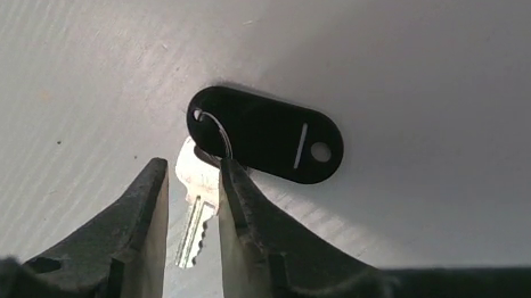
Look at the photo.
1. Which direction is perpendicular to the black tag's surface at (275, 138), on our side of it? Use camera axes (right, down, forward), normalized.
(-0.33, 0.29, -0.90)
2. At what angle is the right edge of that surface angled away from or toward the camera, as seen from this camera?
Toward the camera by 19 degrees.
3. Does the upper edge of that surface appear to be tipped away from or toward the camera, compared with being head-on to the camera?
Toward the camera.
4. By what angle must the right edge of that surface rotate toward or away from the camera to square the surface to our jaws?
Turn it away from the camera by 27 degrees.
